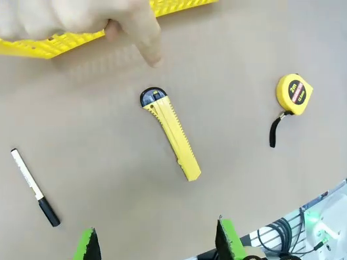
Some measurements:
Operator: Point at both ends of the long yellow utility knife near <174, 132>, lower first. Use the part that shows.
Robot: <196, 179> and <150, 87>
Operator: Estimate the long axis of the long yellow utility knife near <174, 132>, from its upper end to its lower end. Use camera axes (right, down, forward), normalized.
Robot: x=0.44, y=0.88, z=0.17
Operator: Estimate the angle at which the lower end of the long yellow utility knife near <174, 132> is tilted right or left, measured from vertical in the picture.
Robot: 27° right
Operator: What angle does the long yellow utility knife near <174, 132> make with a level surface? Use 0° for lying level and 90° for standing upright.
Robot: 3°
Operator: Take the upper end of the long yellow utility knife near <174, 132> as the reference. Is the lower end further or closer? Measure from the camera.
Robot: further
